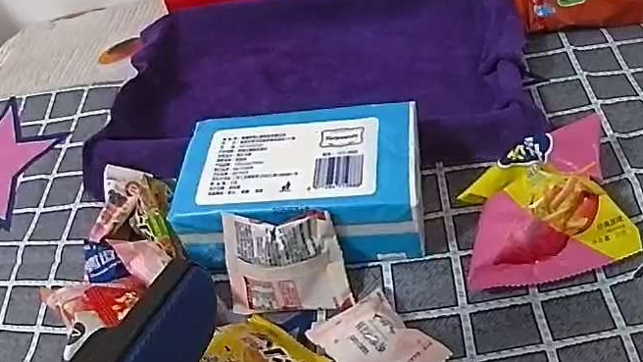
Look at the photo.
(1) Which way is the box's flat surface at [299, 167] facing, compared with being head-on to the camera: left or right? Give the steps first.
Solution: Normal (right, down, forward): (-0.23, -0.64, -0.73)
Result: left
